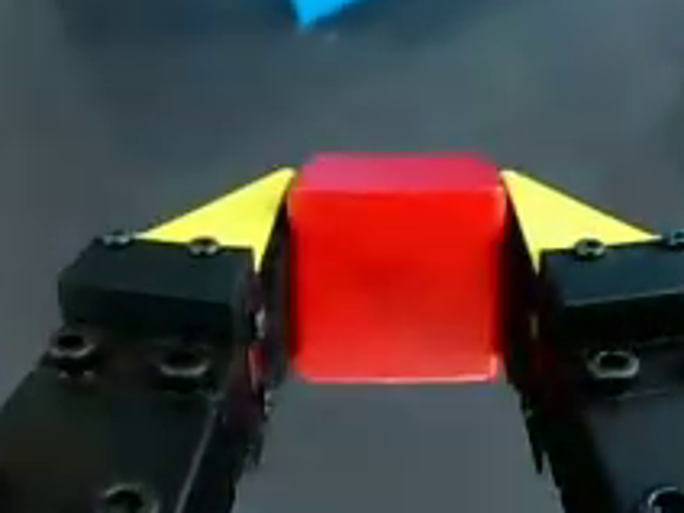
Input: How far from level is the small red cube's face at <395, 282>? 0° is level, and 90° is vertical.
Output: 14 degrees.
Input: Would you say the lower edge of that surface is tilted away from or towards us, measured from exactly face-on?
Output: Away from us.
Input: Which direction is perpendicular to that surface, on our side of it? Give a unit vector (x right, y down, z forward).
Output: (-0.05, 0.29, -0.96)
